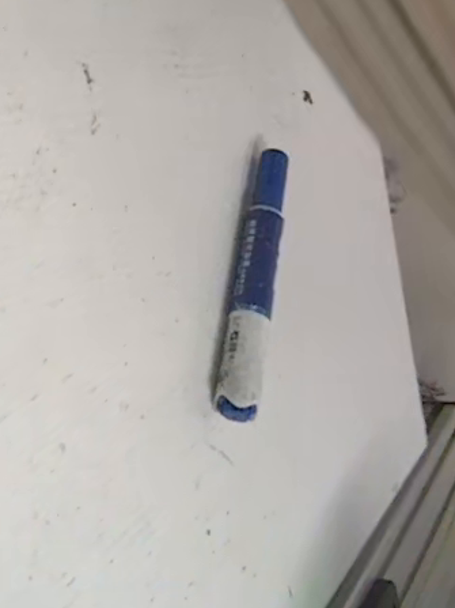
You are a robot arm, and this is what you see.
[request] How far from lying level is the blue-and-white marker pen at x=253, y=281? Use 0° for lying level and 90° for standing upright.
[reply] 1°
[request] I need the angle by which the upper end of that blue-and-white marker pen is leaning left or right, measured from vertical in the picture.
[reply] 8° right
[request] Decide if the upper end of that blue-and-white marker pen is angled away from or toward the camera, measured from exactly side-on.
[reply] away from the camera
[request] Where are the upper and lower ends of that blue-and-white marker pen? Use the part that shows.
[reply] x=273, y=149 and x=232, y=420
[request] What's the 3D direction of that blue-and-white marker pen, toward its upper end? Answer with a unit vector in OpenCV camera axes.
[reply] [0.17, -0.89, 0.41]
